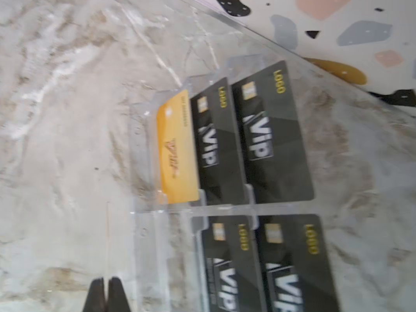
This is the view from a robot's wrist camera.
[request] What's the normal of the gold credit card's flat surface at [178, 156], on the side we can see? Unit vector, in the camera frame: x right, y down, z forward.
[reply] (-0.69, -0.08, -0.72)
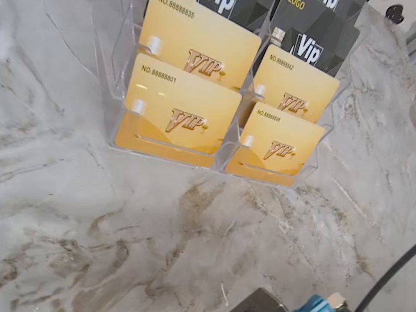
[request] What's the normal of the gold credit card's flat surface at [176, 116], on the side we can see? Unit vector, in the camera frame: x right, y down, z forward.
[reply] (0.43, 0.48, -0.77)
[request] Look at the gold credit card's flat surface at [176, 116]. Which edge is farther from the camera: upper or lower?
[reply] Lower
